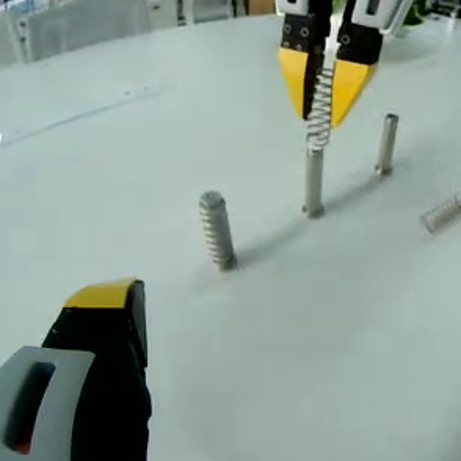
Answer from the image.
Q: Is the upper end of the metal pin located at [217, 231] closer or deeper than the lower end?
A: closer
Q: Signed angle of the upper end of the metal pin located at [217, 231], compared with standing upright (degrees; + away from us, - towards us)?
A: -1
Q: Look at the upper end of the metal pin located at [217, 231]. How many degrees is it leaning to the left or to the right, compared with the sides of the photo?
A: to the left by 12°
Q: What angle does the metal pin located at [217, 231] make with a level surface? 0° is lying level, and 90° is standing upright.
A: 89°
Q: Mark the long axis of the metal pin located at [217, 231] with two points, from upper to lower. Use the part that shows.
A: [210, 191] and [226, 270]
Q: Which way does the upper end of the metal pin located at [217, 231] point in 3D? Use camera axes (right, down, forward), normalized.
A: (-0.11, -0.70, -0.70)
